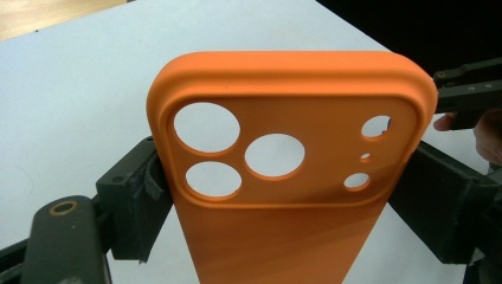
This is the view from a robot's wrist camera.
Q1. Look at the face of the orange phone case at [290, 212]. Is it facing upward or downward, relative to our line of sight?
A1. downward

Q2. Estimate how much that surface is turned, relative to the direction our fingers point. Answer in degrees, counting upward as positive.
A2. -18

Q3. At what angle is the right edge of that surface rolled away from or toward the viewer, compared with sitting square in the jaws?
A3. 1° away from the viewer

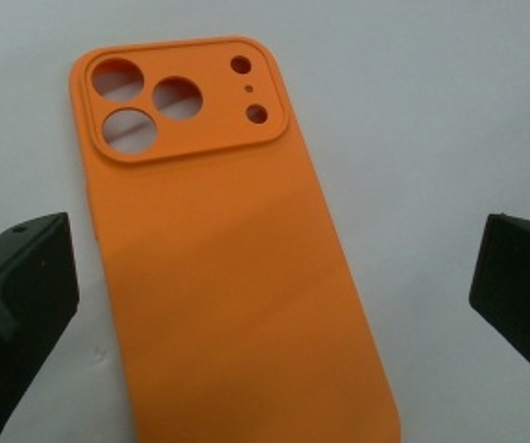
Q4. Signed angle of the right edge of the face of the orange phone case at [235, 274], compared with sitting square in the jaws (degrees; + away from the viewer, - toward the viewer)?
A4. 10

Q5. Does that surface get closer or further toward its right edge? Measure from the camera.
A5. further

